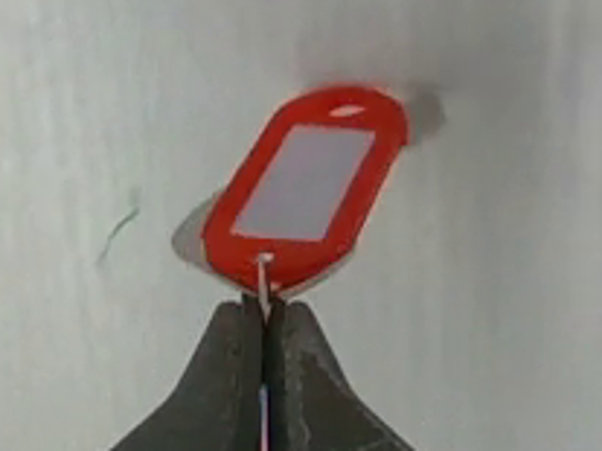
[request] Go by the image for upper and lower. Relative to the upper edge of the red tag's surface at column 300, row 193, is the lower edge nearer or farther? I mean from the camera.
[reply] nearer
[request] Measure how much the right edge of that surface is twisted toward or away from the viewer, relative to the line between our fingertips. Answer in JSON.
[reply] {"direction": "toward", "degrees": 2}
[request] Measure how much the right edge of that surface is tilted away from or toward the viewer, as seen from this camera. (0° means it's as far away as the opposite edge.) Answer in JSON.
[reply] {"direction": "toward", "degrees": 2}
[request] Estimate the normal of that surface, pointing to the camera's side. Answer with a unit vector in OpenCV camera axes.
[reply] [-0.02, -0.81, -0.59]
